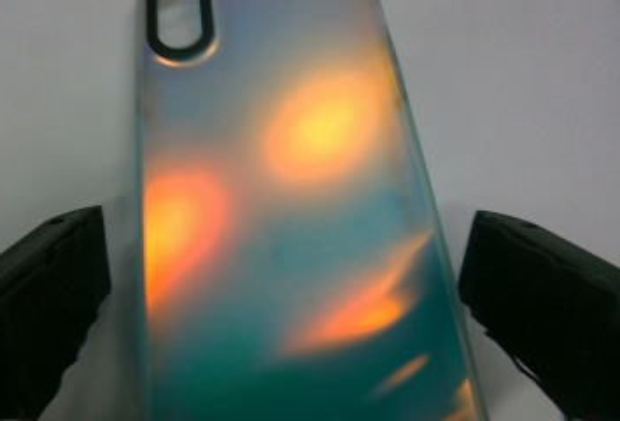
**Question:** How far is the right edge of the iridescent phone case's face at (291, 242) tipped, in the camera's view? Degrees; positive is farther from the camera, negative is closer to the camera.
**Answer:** 6

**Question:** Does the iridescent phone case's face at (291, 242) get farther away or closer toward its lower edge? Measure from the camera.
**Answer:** Closer.

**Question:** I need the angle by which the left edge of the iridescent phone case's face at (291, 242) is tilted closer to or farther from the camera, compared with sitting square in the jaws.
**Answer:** 1° farther.

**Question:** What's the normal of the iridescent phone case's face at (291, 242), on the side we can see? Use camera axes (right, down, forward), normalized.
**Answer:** [0.14, -0.35, -0.93]

